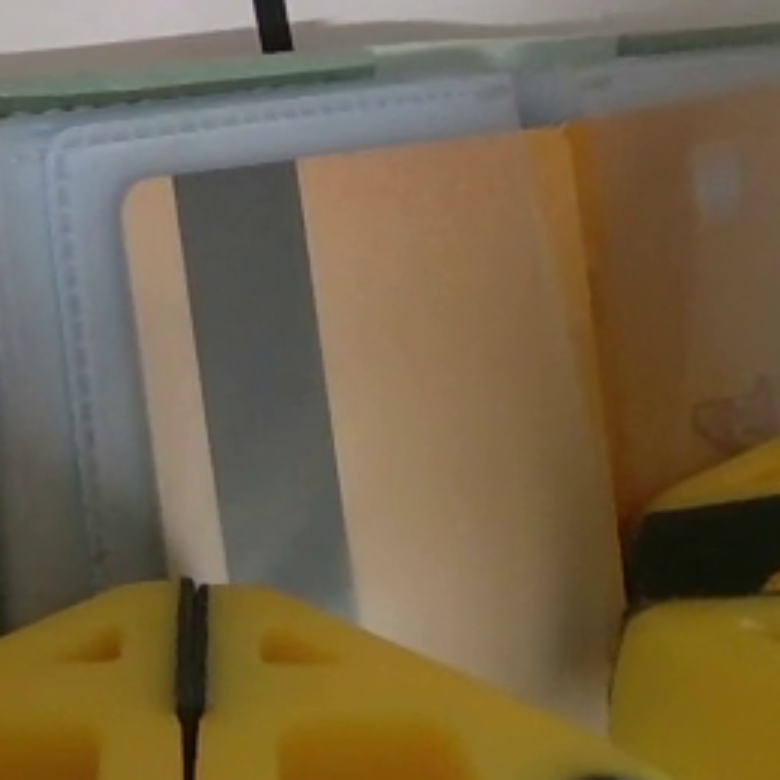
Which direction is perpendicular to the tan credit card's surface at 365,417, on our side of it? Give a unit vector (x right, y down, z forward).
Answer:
[0.68, 0.06, -0.73]
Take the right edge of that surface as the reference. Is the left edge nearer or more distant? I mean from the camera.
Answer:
nearer
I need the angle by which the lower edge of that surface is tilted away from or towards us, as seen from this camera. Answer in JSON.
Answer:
{"direction": "away", "degrees": 6}
